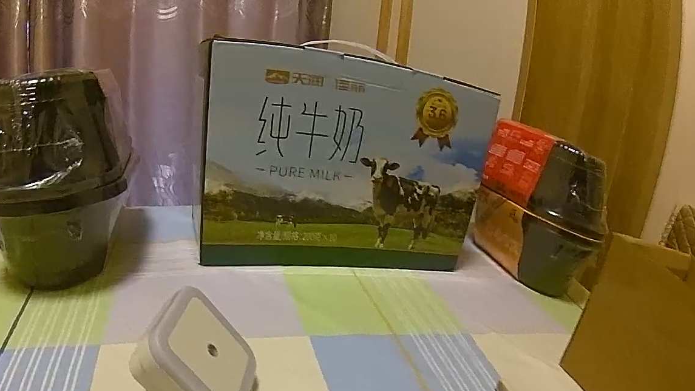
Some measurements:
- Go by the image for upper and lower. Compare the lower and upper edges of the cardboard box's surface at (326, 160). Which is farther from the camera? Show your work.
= Normal (right, down, forward): [0.38, 0.30, -0.87]
Result: lower
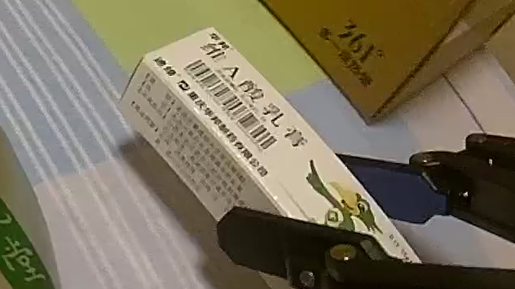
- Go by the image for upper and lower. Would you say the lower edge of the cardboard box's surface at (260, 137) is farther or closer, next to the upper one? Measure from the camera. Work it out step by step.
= Normal (right, down, forward): [0.47, -0.57, -0.68]
Result: closer
